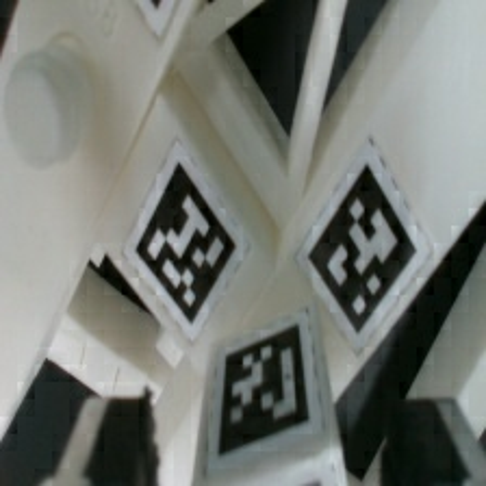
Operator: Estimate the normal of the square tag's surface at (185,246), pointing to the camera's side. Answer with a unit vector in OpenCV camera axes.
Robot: (-0.05, 0.43, -0.90)
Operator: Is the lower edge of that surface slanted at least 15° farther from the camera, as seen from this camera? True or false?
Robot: true
